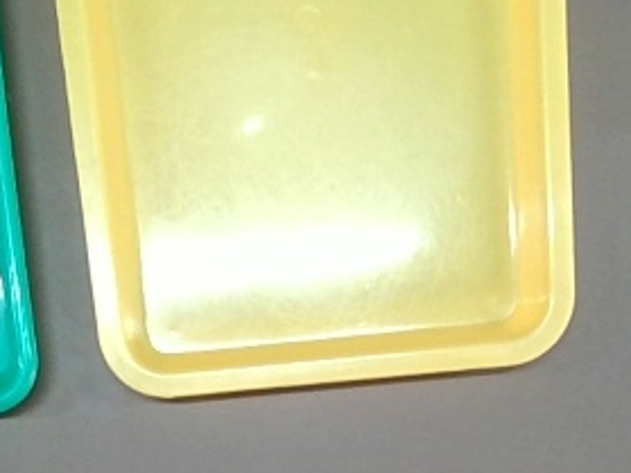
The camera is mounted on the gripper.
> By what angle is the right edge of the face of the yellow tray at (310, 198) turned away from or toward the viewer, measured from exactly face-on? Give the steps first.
Normal (right, down, forward): x=0.05, y=-0.14, z=-0.99
Result: away from the viewer by 3 degrees
